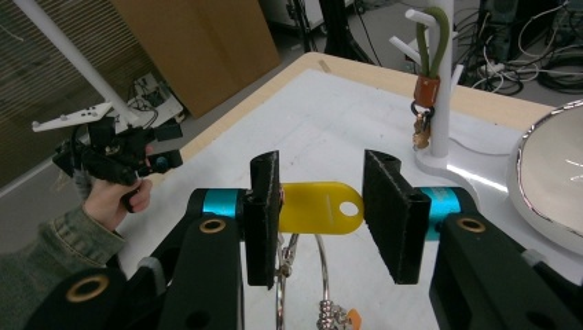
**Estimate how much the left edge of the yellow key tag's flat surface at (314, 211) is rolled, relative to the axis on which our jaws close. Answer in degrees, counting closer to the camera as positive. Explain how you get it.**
Normal (right, down, forward): [-0.13, 0.23, -0.96]
Line between the fingertips: [1.00, 0.01, 0.01]
Result: -8

